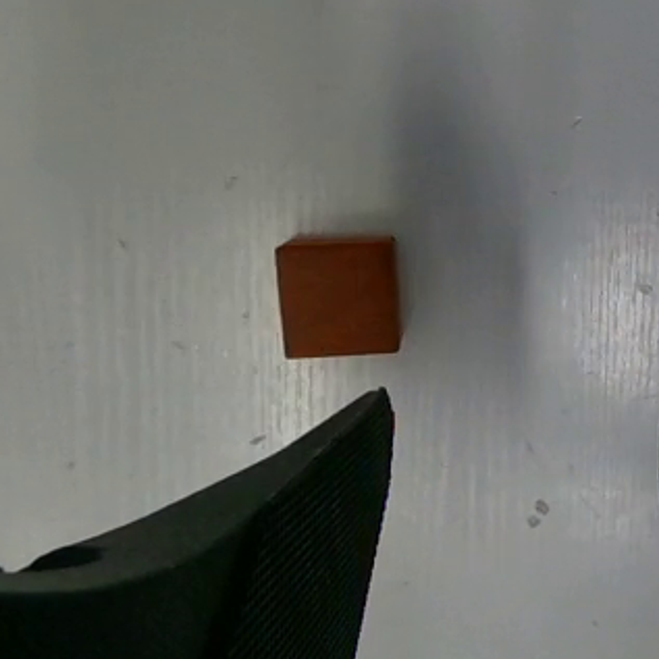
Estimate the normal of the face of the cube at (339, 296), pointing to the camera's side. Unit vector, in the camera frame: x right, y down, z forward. (-0.18, 0.22, -0.96)
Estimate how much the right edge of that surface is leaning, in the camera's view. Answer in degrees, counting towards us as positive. 10
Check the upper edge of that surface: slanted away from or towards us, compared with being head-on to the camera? Towards.
